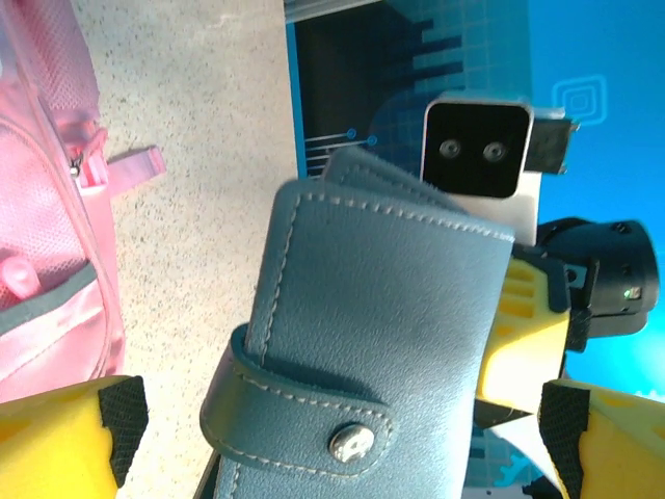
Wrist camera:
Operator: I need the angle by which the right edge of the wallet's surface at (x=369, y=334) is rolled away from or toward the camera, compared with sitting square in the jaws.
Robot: away from the camera by 13°
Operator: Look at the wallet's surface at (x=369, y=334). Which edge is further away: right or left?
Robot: the right edge
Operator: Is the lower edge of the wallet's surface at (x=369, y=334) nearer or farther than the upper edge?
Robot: farther
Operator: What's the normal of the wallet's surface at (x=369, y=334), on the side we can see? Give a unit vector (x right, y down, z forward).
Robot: x=0.20, y=0.13, z=-0.97
